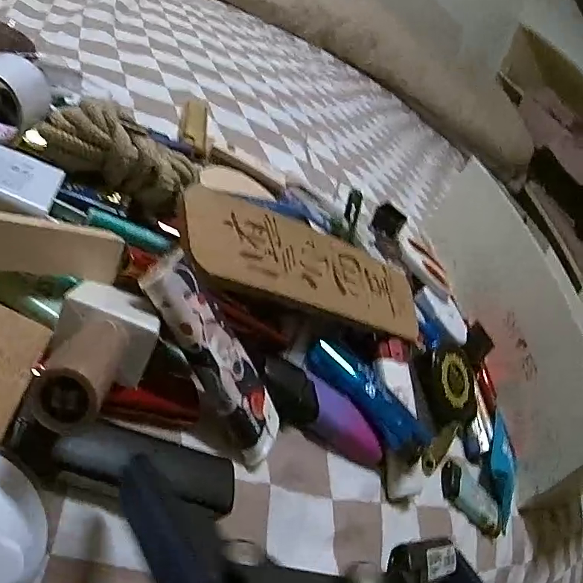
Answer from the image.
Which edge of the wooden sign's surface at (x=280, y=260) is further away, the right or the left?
right
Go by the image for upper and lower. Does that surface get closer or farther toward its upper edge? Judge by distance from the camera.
farther
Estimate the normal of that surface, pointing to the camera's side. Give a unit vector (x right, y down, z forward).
[0.69, -0.39, -0.62]
